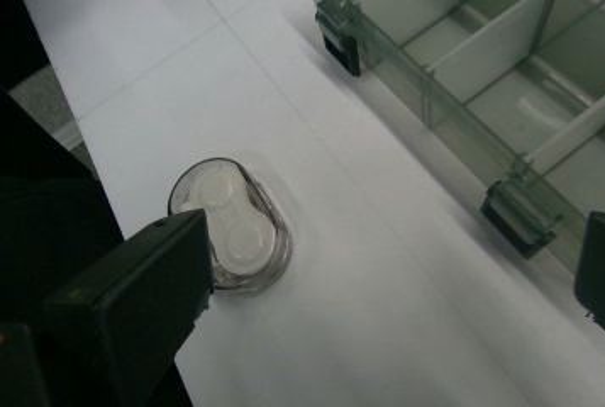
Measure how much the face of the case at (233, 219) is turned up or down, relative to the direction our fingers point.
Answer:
37 degrees up
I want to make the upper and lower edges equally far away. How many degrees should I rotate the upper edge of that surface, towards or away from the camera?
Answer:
Turn it 19 degrees towards the camera
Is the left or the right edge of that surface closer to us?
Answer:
Right
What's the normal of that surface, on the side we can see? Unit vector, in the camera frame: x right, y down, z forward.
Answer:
x=-0.29, y=-0.33, z=-0.90
